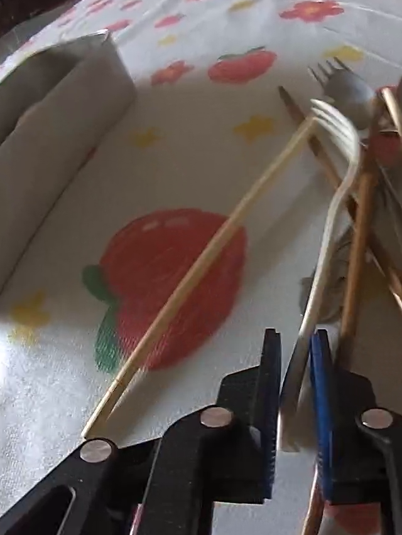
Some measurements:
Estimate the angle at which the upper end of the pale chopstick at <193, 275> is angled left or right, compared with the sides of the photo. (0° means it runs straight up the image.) 36 degrees right
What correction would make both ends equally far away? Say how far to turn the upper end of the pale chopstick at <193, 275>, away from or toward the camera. turn it 18 degrees toward the camera
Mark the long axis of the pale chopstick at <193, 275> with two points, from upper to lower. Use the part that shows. <314, 118> and <85, 438>
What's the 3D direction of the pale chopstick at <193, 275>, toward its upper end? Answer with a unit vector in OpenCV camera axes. x=0.57, y=-0.78, z=0.27
